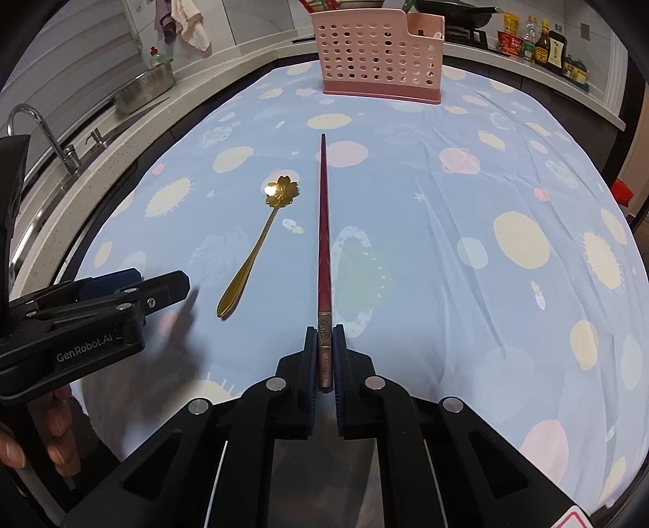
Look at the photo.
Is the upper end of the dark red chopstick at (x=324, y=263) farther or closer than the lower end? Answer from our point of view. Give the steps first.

Ends: upper (x=323, y=134); lower (x=325, y=392)
Axis, lower to upper (right, down, forward): x=-0.01, y=-0.81, z=0.59
Result: Farther

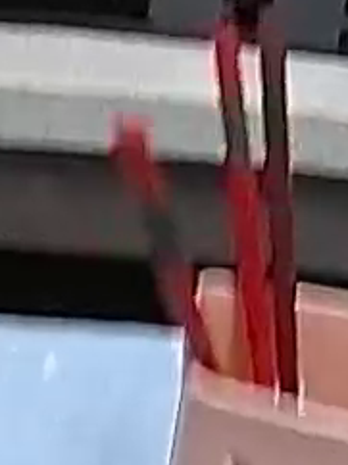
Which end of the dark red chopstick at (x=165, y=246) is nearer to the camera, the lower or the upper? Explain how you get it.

Ends: upper (x=124, y=117); lower (x=205, y=376)
Axis, lower to upper (right, down, forward): x=-0.22, y=-0.74, z=-0.64
Result: Upper

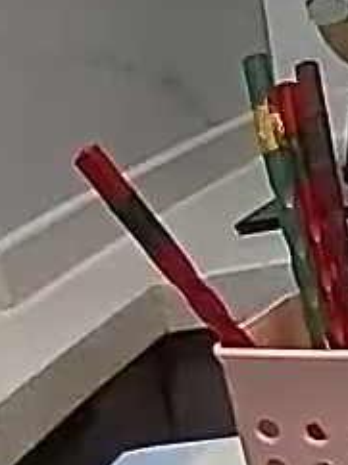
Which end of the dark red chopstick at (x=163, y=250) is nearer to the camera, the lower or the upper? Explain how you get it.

Ends: upper (x=82, y=148); lower (x=245, y=353)
Axis, lower to upper (right, down, forward): x=-0.60, y=-0.76, z=-0.24
Result: Upper

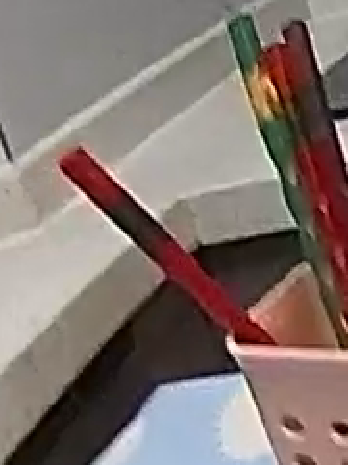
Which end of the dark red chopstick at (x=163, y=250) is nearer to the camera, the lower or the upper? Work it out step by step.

Ends: lower (x=263, y=350); upper (x=65, y=151)
Axis, upper to lower (right, down, forward): x=0.68, y=0.68, z=0.28
Result: Upper

